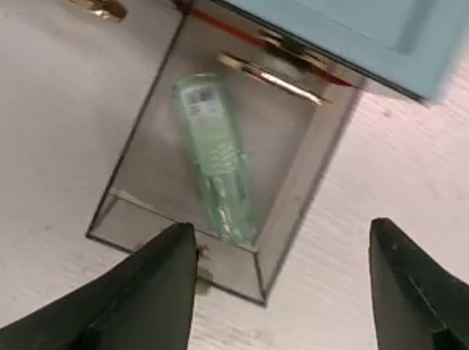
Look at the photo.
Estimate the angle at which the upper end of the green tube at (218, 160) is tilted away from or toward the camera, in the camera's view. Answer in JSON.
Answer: {"direction": "toward", "degrees": 19}
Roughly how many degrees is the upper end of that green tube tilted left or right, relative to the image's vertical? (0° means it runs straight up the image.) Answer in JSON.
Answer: {"direction": "left", "degrees": 13}
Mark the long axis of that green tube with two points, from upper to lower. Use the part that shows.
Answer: (199, 73) and (237, 246)
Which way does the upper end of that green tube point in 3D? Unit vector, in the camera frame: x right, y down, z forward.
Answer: x=-0.20, y=-0.92, z=-0.34
